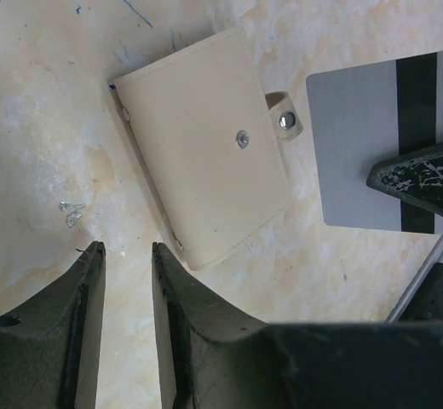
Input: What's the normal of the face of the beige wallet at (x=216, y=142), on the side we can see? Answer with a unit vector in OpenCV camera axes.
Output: [0.67, 0.12, -0.73]
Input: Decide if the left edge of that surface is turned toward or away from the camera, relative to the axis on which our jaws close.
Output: Toward the camera
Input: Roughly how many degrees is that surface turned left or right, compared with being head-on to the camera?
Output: 41 deg right
